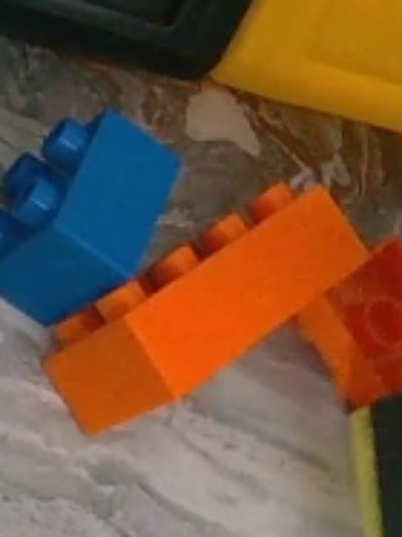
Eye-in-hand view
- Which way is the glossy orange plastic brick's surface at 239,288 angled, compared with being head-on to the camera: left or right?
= right
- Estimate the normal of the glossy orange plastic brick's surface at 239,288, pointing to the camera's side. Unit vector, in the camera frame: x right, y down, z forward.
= (0.61, -0.32, -0.73)
